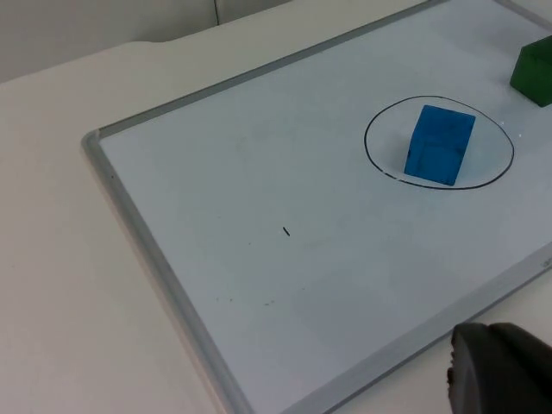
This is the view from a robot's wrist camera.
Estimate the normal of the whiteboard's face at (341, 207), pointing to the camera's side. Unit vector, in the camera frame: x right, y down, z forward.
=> x=-0.05, y=-0.66, z=-0.75
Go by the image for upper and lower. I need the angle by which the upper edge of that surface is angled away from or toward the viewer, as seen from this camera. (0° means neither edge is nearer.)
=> away by 41 degrees
